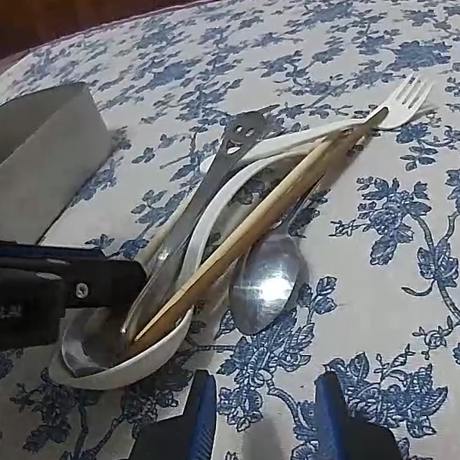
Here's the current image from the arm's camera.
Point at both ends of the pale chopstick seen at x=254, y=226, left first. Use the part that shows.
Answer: x=130, y=353 and x=382, y=102
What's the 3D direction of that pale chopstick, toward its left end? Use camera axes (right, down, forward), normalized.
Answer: [-0.60, 0.58, -0.55]
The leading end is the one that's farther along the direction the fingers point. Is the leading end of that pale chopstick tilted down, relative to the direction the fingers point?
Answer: No
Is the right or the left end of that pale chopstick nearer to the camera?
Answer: Left
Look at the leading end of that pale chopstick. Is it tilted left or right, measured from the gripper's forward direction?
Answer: Right
